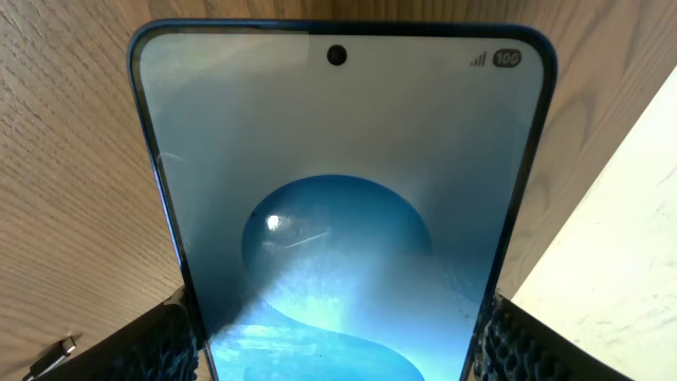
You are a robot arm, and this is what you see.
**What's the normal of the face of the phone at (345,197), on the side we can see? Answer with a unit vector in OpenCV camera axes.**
x=-0.04, y=0.43, z=-0.90

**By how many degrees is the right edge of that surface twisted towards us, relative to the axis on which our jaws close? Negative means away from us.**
2

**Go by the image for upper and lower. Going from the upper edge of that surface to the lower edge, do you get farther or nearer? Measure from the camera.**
Farther.

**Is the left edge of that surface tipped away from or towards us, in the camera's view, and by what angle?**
2° away.

